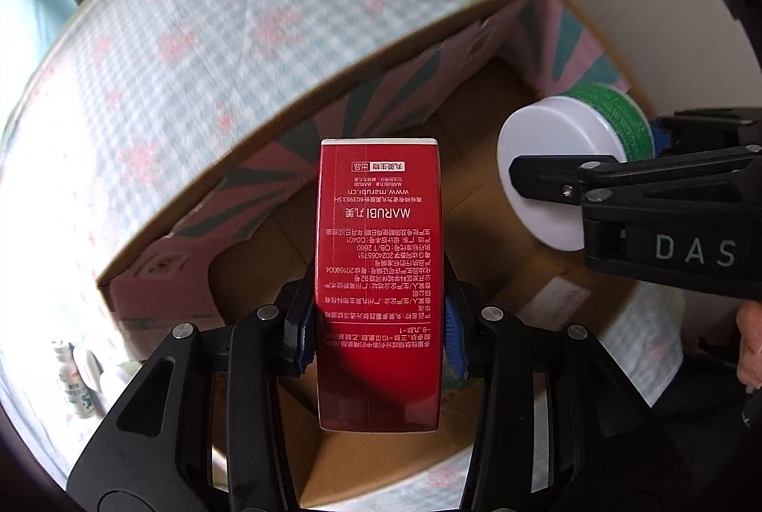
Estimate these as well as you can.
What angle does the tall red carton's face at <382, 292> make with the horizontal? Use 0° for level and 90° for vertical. 9°
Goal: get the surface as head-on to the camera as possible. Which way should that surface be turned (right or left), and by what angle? 0°
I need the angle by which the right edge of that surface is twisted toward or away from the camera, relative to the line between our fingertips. toward the camera by 1°
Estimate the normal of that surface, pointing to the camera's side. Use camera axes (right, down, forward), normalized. [0.00, -0.05, -1.00]
